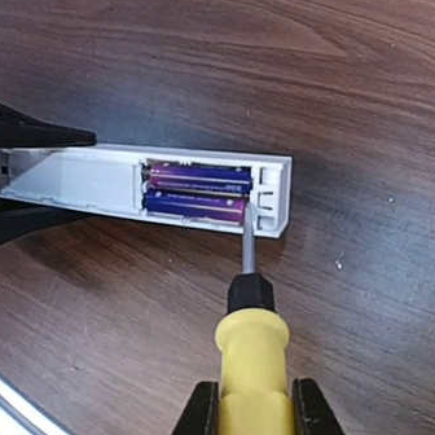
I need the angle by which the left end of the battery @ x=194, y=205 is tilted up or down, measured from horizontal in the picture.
up by 6 degrees

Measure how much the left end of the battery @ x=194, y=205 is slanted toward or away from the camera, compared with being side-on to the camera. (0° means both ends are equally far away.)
away by 20 degrees

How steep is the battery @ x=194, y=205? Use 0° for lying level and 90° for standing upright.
1 degree

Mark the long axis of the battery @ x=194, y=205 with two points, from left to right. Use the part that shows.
x=144, y=200 and x=244, y=211

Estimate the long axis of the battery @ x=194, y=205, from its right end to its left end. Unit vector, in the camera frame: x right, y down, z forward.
[-0.95, -0.10, 0.29]

